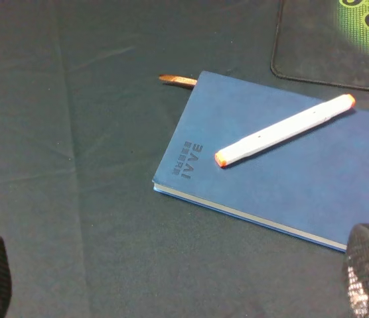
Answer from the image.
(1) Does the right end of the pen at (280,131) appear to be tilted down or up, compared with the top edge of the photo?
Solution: Up
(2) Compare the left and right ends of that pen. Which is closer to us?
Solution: Left
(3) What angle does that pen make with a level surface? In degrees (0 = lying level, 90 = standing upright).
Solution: 1°
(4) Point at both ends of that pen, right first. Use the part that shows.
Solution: (353,98) and (215,160)
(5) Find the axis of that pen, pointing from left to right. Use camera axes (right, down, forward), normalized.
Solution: (0.89, -0.40, 0.23)
